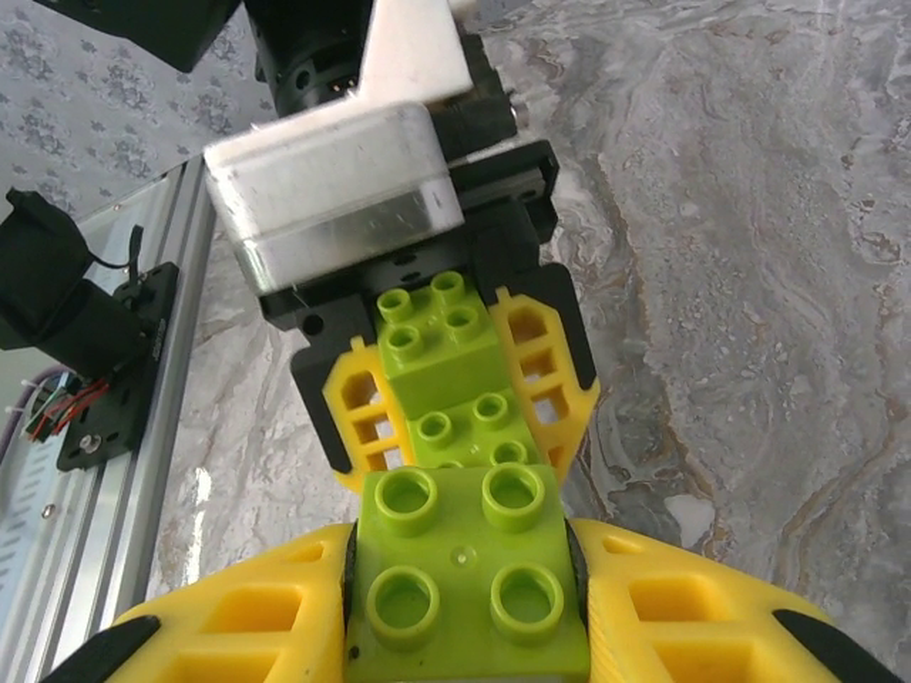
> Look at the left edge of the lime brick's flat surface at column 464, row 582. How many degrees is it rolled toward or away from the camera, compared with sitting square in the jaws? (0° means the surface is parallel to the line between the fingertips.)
3 degrees away
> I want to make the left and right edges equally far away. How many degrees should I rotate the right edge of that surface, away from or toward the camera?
turn it 4 degrees away from the camera
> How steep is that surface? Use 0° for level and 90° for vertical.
20 degrees
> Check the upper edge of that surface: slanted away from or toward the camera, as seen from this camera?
away
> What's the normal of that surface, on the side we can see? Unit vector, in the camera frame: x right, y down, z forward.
x=-0.07, y=-0.71, z=-0.70
